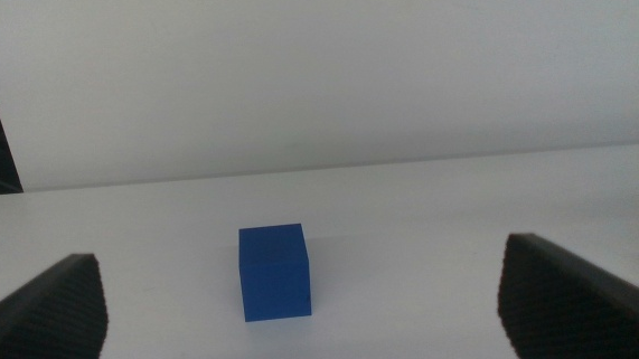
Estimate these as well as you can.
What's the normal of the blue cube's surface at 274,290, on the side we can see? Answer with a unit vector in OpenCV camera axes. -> x=0.14, y=0.51, z=-0.85
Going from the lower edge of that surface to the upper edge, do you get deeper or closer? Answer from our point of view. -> closer
